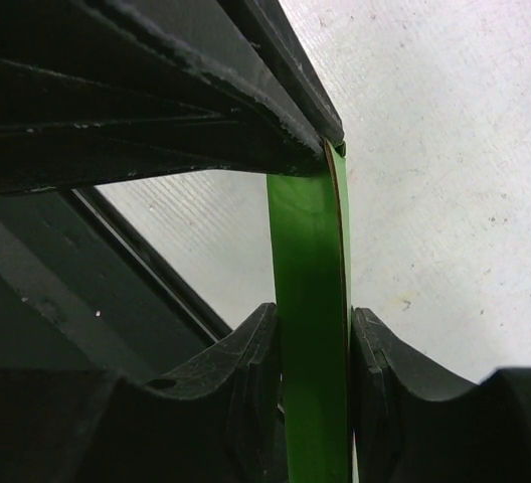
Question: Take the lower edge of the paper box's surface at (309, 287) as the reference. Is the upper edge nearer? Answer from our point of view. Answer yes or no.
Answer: Yes.

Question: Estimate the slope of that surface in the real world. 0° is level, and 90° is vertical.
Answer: 24 degrees.

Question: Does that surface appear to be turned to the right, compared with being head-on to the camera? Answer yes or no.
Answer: No.

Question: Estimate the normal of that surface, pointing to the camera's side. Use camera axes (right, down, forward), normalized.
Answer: x=-0.38, y=0.20, z=-0.90

